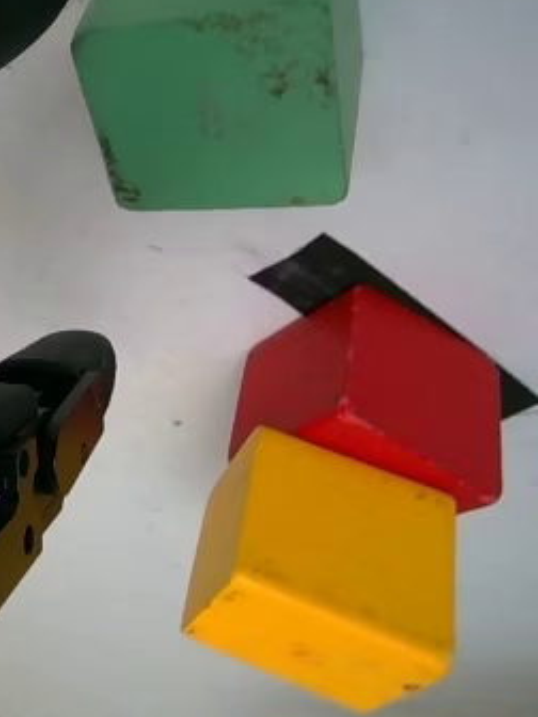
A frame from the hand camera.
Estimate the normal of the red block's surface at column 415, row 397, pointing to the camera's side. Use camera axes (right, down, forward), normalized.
[0.60, -0.45, -0.66]
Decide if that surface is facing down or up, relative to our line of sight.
Up.
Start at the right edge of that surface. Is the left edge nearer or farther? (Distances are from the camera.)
Nearer.
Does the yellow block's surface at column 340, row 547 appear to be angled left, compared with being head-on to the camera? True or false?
False.
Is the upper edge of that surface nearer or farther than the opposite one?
Farther.
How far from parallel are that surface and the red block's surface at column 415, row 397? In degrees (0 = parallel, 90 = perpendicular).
17 deg.
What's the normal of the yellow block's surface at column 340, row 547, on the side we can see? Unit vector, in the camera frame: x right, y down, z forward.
[0.35, -0.56, -0.75]
